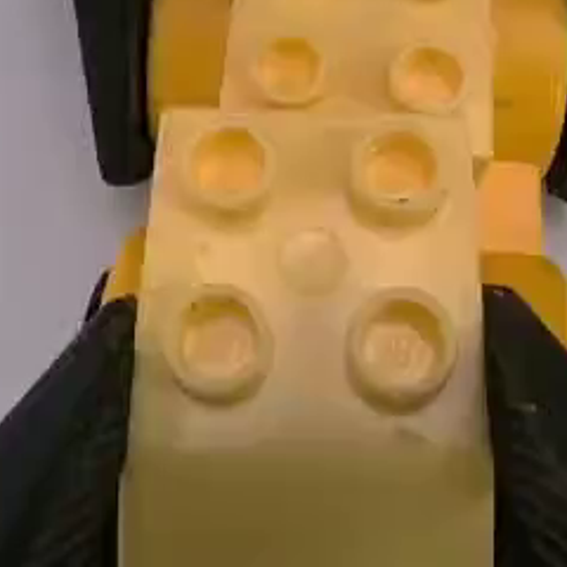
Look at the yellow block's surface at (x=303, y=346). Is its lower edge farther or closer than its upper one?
Closer.
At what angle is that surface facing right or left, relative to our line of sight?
Left by 1°.
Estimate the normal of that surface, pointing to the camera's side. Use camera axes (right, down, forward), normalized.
(-0.04, -0.27, -0.96)
